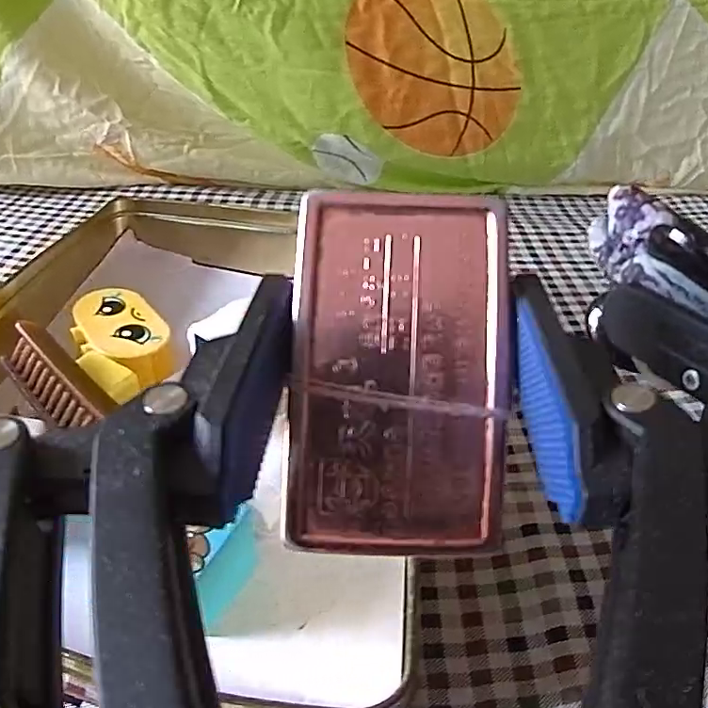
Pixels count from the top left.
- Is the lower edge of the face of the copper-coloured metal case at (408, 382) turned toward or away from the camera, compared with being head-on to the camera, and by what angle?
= 4 degrees toward the camera
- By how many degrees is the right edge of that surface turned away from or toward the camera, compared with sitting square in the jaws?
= 0 degrees
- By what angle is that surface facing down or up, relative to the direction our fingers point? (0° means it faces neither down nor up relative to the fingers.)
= 43 degrees up
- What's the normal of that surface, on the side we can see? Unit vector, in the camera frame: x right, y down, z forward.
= (-0.06, -0.12, -0.99)
